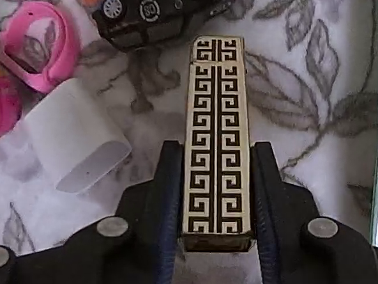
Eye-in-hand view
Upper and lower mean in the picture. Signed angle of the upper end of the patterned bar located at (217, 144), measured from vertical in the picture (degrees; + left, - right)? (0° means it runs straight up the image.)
1
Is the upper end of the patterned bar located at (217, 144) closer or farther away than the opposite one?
farther away
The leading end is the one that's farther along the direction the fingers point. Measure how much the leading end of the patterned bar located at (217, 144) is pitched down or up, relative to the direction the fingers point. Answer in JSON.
{"direction": "up", "degrees": 27}
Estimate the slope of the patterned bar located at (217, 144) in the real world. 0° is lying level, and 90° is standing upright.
23 degrees
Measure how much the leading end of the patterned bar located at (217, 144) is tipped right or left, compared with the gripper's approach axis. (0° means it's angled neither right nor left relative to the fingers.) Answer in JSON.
{"direction": "none", "degrees": 0}
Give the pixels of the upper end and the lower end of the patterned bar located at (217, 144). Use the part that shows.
(215, 36) and (218, 251)
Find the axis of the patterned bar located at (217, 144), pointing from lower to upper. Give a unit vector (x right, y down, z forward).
x=0.04, y=-0.82, z=0.57
